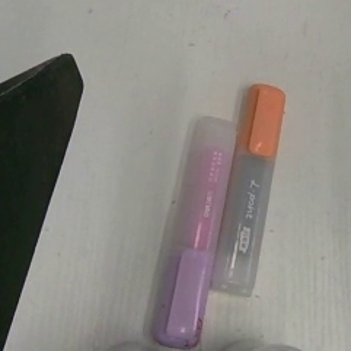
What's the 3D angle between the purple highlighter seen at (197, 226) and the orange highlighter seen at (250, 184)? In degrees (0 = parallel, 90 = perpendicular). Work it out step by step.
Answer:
Ends: upper (216, 118); lower (175, 348)
Axis, lower to upper (right, down, forward): (0.19, -0.95, 0.25)
Other ends: upper (267, 85); lower (231, 293)
Other axis, lower to upper: (0.21, -0.97, 0.14)
Result: 7 degrees
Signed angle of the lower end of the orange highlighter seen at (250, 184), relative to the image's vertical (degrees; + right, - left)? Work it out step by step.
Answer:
Ends: lower (231, 293); upper (267, 85)
Result: -10
